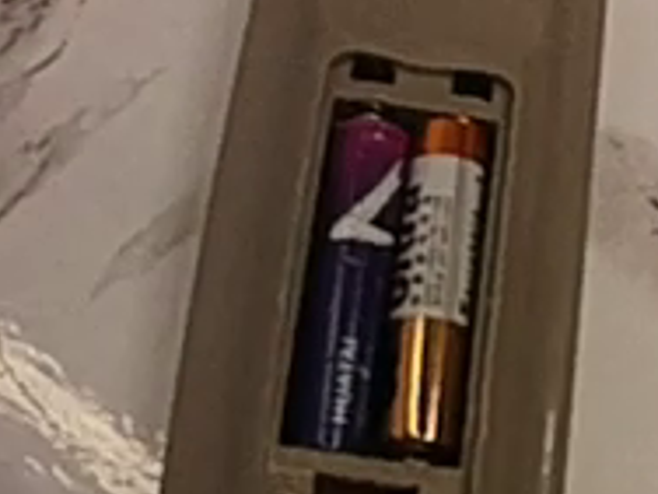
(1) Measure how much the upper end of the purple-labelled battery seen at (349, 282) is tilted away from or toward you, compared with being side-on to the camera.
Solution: away by 18 deg
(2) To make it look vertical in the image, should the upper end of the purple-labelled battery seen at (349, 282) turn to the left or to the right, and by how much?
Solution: turn it left by 7 deg
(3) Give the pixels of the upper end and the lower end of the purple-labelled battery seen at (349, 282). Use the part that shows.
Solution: (372, 113) and (328, 451)
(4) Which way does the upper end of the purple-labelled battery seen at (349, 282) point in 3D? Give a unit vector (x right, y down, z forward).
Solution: (0.13, -0.94, 0.33)
